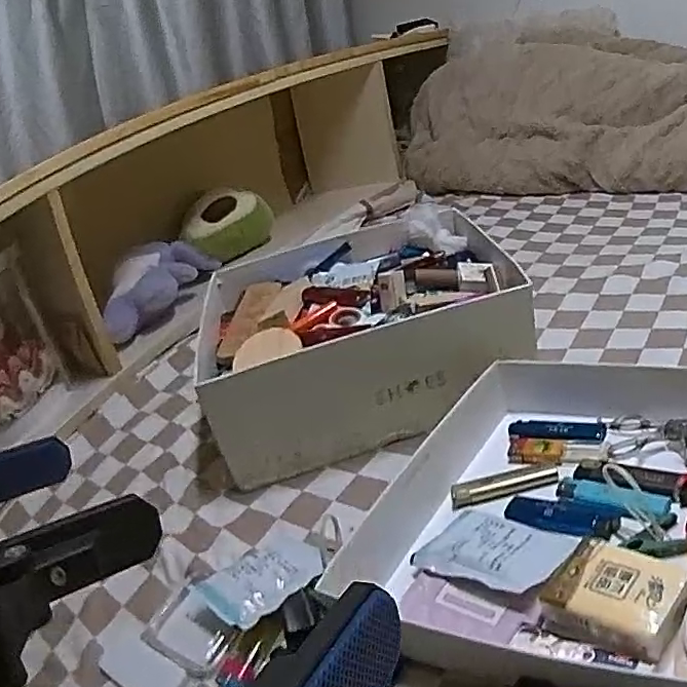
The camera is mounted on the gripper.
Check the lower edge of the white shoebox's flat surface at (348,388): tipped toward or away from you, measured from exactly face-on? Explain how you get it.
Normal (right, down, forward): [0.13, 0.43, -0.89]
Result: away from me

